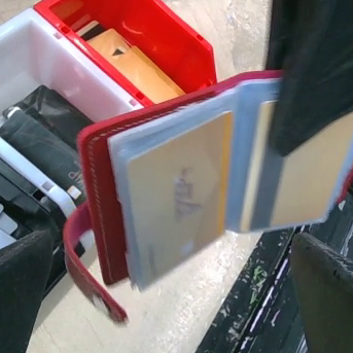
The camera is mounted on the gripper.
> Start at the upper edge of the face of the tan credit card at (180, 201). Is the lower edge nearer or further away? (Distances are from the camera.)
Further away
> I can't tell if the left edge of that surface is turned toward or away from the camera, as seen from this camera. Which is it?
Toward
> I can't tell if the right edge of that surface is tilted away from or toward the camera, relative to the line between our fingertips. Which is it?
Away
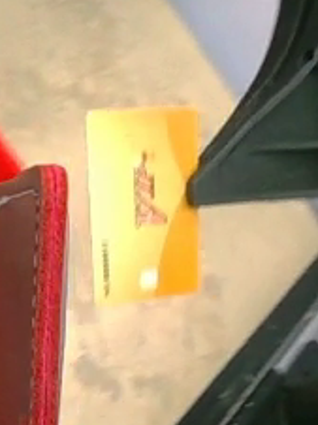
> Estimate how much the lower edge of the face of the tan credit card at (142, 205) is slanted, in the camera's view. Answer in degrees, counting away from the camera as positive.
3
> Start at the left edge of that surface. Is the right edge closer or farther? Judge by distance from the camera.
Farther
